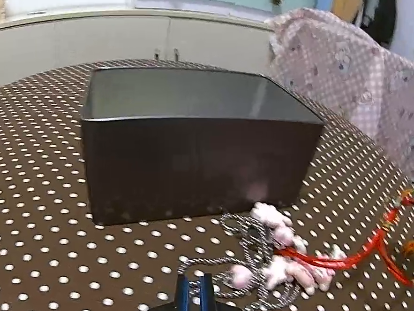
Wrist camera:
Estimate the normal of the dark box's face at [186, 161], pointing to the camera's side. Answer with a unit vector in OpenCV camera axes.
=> [0.30, 0.53, -0.79]
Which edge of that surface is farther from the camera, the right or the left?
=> Right.
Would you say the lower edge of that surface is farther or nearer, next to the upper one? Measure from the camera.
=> Farther.
